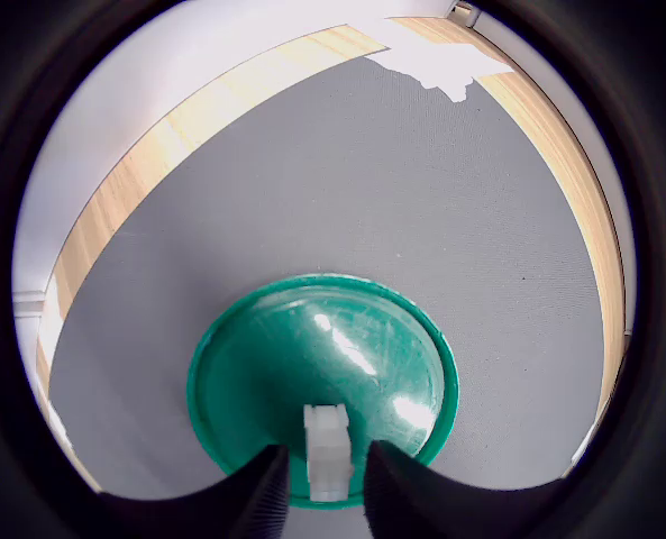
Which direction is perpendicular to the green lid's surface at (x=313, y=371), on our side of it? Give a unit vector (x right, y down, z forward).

x=0.05, y=-0.07, z=-1.00

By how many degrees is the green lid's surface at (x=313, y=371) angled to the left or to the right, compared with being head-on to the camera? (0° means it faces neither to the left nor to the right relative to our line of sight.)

0°

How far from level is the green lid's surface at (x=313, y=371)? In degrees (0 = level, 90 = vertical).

1°

